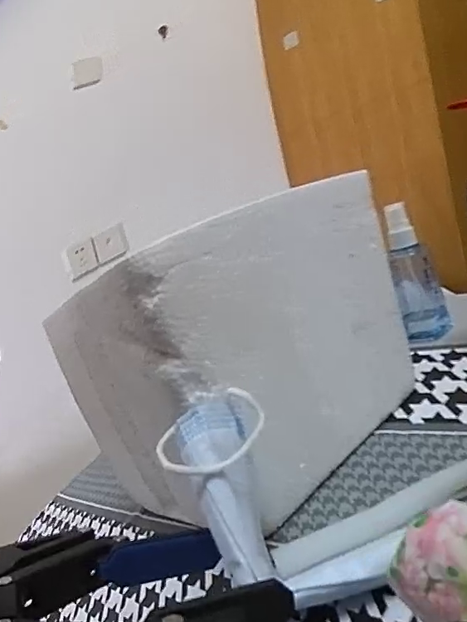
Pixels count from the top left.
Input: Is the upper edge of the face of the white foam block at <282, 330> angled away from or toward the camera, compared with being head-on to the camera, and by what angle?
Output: away by 5°
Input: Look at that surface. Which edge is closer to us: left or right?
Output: left
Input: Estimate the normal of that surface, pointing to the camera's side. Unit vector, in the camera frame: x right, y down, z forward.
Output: x=0.56, y=-0.11, z=-0.82
